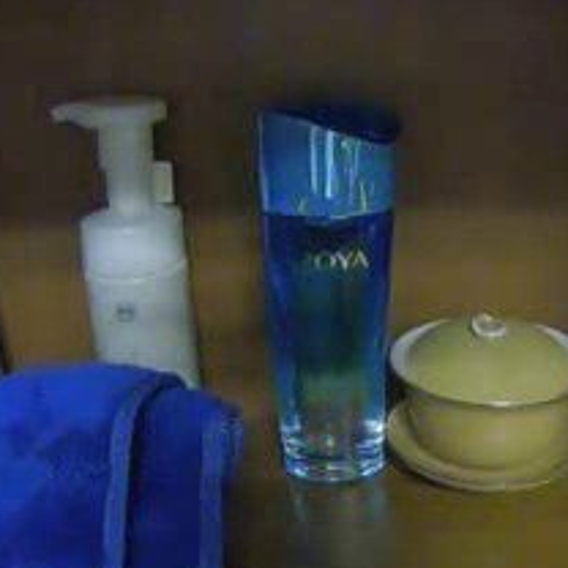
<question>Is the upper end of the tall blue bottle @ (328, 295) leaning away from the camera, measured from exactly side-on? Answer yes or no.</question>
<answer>no</answer>
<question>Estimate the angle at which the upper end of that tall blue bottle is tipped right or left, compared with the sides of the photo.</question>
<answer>0 degrees</answer>
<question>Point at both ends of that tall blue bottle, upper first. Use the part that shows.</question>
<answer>(333, 106) and (332, 485)</answer>
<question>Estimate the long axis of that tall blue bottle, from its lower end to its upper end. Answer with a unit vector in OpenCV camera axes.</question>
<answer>(-0.03, -0.90, -0.43)</answer>
